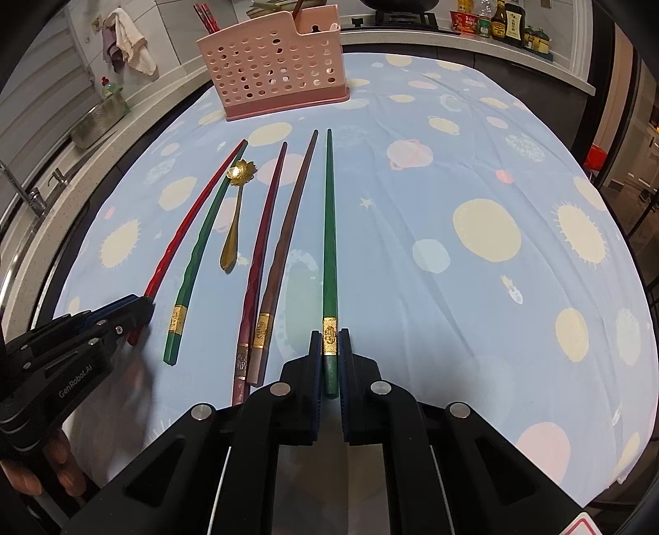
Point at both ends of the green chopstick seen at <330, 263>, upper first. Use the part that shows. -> <329, 129> and <330, 398>
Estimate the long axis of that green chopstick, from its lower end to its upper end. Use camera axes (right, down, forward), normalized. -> (0.00, -0.84, 0.55)
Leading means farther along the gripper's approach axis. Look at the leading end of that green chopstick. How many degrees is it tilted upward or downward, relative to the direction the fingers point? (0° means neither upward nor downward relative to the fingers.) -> Up by 44°.
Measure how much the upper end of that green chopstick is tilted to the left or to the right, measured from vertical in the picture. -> 0°.
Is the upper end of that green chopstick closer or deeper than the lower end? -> Deeper.
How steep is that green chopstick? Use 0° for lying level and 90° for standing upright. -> 1°.
